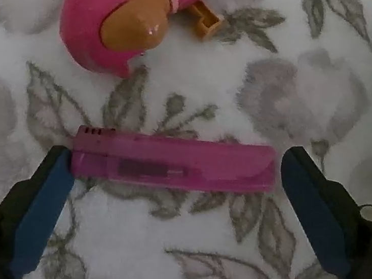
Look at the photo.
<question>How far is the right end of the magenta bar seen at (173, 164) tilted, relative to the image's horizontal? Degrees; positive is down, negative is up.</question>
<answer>7</answer>
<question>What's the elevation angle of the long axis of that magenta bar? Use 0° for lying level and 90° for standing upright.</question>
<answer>1°</answer>
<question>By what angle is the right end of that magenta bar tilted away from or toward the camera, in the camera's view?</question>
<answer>5° away from the camera</answer>
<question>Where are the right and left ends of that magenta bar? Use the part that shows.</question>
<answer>(275, 172) and (72, 148)</answer>
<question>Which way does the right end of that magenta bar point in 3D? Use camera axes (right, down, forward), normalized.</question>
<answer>x=0.99, y=0.12, z=0.10</answer>
